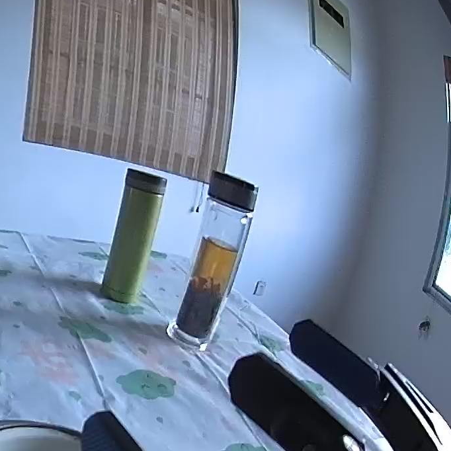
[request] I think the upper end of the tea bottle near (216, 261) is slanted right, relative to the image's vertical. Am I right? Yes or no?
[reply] Yes
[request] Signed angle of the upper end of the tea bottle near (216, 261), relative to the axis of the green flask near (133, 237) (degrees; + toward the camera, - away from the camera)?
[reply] 2
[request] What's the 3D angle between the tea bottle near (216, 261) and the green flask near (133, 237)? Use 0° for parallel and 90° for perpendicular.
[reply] 2°
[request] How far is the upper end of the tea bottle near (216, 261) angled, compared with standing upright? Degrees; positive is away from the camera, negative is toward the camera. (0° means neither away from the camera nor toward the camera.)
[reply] 0
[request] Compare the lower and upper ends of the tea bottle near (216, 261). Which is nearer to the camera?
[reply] Upper
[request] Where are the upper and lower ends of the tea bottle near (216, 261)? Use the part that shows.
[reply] (235, 176) and (188, 344)
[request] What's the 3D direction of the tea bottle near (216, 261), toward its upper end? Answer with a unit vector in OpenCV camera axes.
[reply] x=0.29, y=-0.95, z=-0.11
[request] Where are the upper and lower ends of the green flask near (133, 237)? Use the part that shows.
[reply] (147, 172) and (116, 302)
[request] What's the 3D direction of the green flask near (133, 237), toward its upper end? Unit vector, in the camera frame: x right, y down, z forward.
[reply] x=0.30, y=-0.95, z=-0.08
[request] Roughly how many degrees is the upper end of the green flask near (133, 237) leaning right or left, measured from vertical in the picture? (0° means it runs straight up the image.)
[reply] Right by 14°
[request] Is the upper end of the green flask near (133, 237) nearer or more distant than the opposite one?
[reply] Nearer
